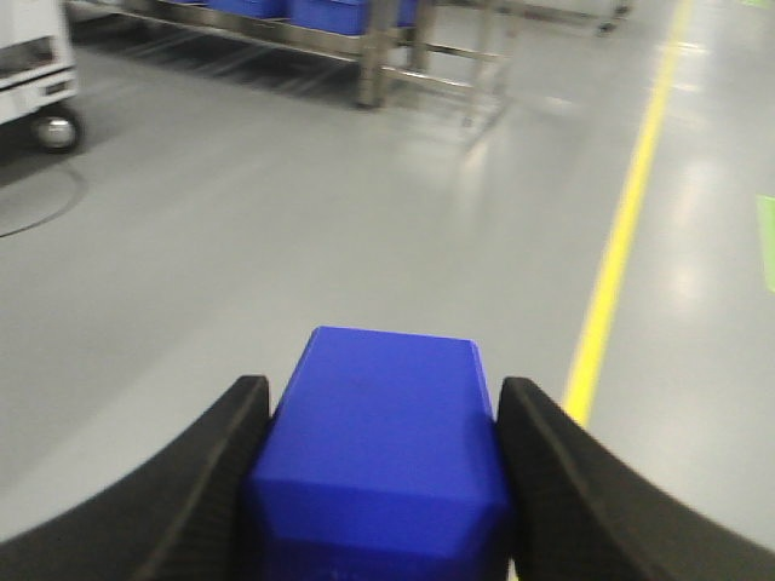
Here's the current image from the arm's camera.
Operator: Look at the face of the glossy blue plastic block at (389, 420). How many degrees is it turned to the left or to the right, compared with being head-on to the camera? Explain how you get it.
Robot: Normal (right, down, forward): (0.08, -0.93, -0.35)
Result: 8° to the right.
